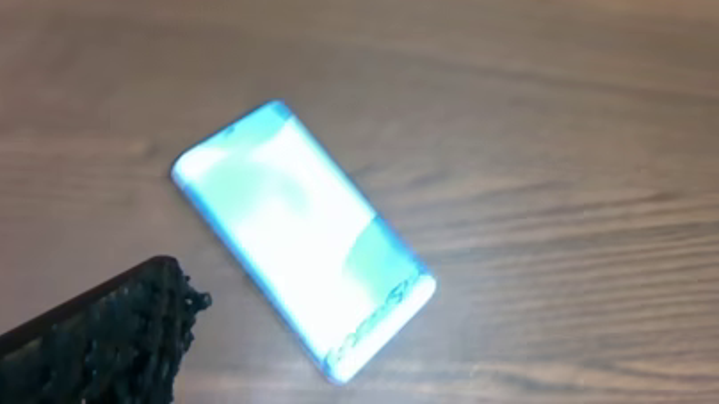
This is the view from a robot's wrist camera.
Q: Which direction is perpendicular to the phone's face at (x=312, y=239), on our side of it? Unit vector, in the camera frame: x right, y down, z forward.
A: x=0.15, y=-0.31, z=-0.94
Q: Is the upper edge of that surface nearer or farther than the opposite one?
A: farther
